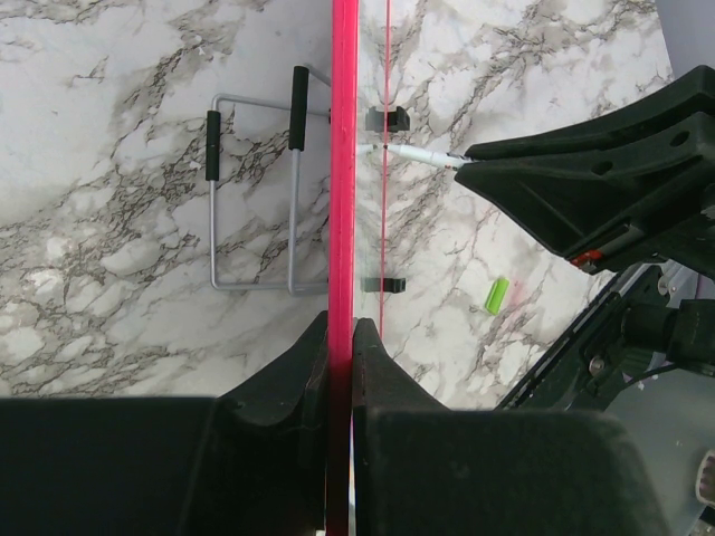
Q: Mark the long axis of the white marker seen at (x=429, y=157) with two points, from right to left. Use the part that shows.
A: (x=473, y=166) and (x=386, y=147)
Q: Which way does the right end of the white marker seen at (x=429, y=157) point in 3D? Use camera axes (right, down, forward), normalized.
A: [0.91, 0.28, -0.30]
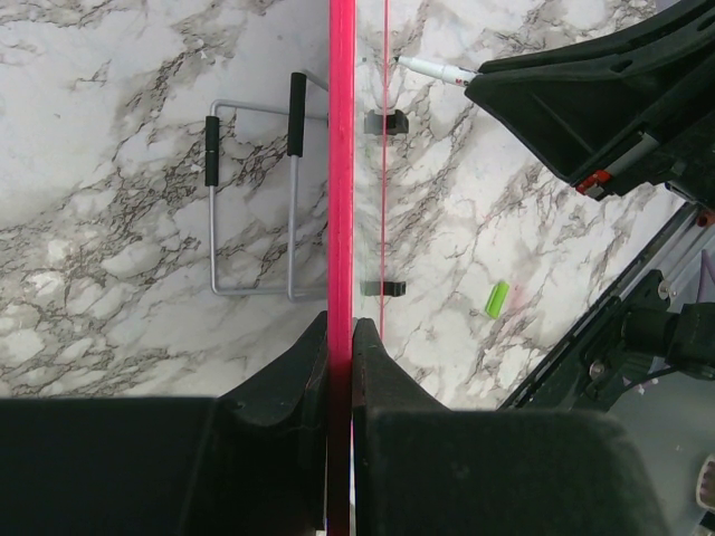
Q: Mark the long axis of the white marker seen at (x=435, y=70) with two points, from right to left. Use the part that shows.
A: (x=474, y=81) and (x=395, y=59)
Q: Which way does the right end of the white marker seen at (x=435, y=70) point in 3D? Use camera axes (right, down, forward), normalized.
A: [0.85, 0.40, -0.34]
